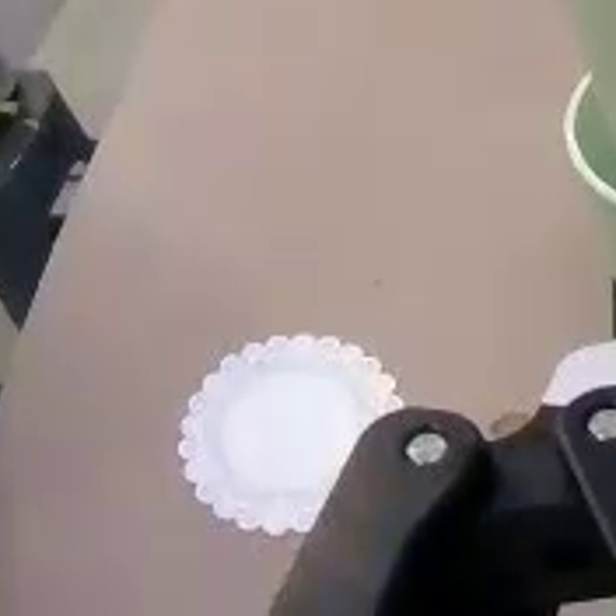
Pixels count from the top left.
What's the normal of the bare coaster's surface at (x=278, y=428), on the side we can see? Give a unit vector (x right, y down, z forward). (-0.31, -0.65, -0.69)
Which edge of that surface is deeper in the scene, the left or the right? Left
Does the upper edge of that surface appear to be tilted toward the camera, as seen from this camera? Nope
